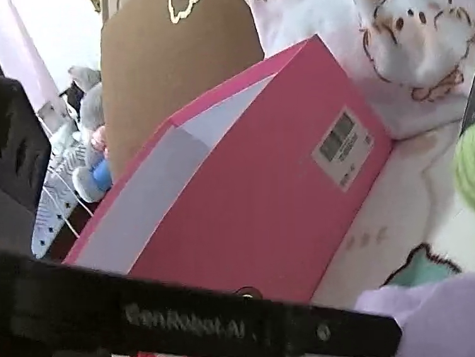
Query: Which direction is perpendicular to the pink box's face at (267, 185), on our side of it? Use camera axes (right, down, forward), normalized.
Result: (0.47, -0.10, -0.88)
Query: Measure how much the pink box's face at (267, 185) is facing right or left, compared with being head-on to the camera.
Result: 32 degrees right.
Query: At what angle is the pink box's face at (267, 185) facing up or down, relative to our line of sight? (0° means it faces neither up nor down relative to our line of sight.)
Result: 6 degrees up.
